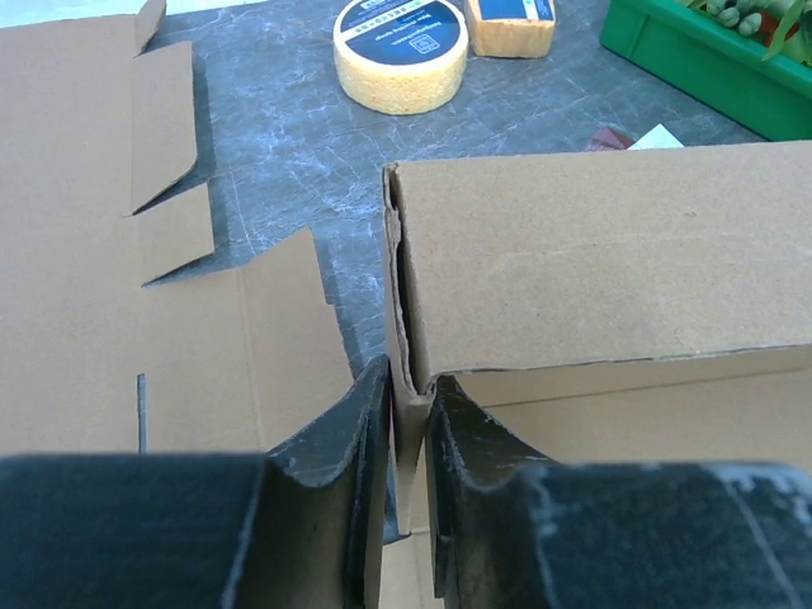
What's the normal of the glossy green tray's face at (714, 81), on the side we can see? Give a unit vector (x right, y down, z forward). (-0.70, 0.70, -0.17)
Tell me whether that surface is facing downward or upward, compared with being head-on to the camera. downward
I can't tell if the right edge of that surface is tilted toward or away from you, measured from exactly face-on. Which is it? toward me
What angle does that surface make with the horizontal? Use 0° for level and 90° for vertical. 79°
